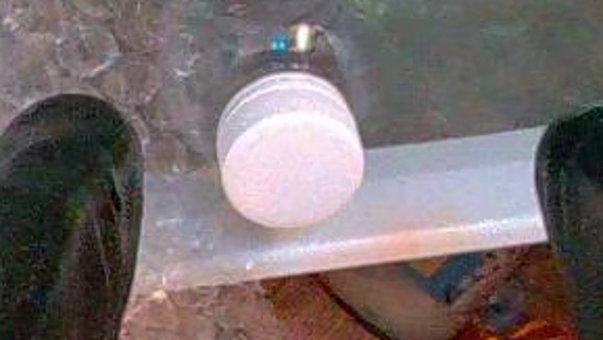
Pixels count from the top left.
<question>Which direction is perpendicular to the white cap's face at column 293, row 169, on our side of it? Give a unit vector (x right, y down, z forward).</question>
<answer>[0.28, 0.18, -0.94]</answer>
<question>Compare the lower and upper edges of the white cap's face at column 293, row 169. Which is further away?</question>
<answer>The lower edge.</answer>
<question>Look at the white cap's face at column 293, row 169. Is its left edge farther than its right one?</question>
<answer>No.</answer>
